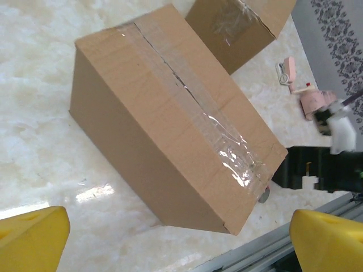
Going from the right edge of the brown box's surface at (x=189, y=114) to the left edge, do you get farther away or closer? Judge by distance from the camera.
closer
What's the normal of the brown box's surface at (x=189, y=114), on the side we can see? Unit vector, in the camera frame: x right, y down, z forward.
(0.46, -0.27, -0.84)
